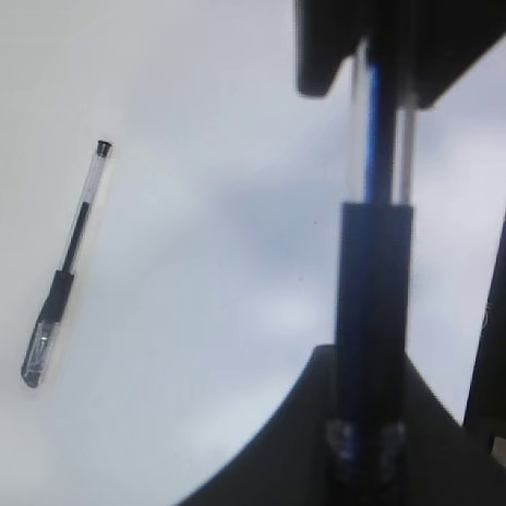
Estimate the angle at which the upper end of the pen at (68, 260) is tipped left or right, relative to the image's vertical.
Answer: 17° right
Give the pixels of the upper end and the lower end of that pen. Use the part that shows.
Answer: (105, 141) and (28, 387)
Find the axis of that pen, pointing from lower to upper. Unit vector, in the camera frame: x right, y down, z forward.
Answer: [0.22, -0.96, 0.15]
